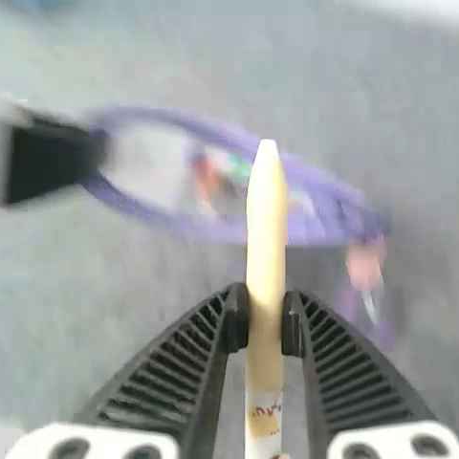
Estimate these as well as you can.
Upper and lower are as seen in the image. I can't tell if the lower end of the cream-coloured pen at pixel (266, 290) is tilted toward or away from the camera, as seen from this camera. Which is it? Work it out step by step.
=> Ends: lower (261, 458); upper (270, 140)
Axis, upper to lower (right, down, forward): (-0.01, 0.99, 0.16)
Result: Away from the camera
